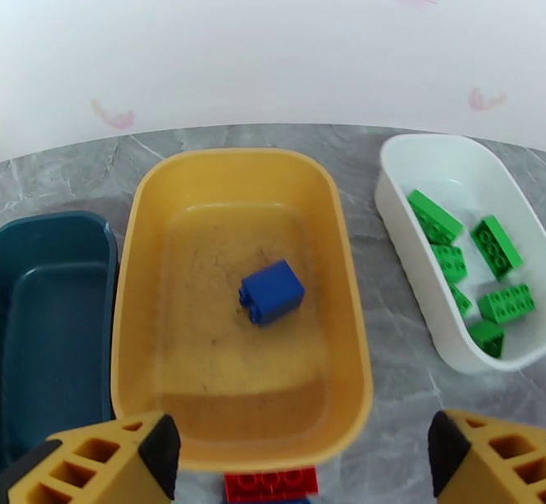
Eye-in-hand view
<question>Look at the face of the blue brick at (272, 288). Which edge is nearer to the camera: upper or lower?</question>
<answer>lower</answer>
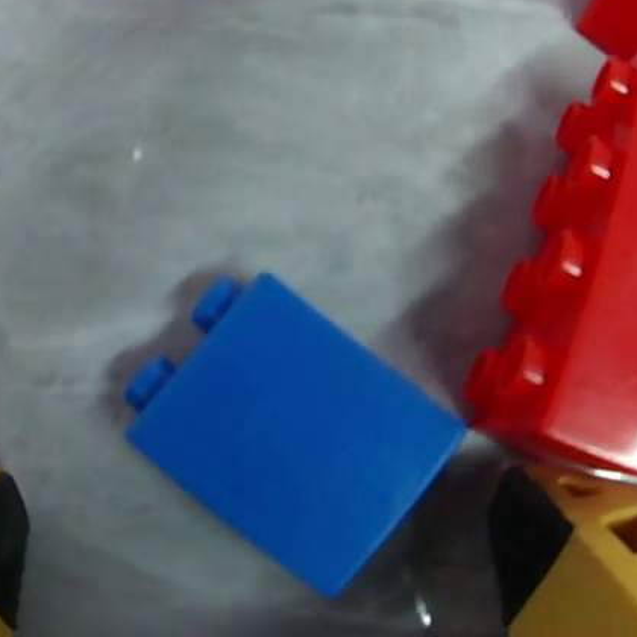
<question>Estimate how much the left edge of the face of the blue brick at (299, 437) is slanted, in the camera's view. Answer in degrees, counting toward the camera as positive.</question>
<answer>2</answer>
